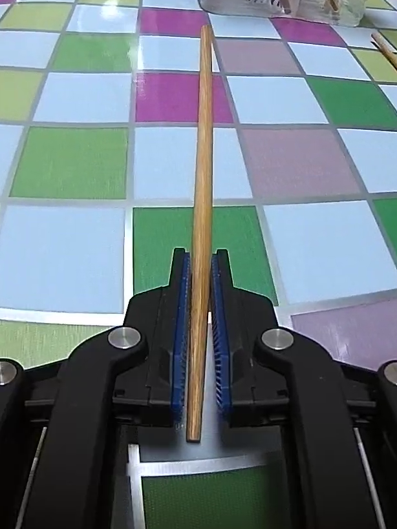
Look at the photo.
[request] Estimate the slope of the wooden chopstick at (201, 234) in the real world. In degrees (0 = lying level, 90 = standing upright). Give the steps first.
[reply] Ends: lower (195, 442); upper (207, 24)
Axis, upper to lower (right, down, forward): [-0.03, 0.84, -0.55]
Up: [0.10, -0.51, -0.85]
Result: 2 degrees
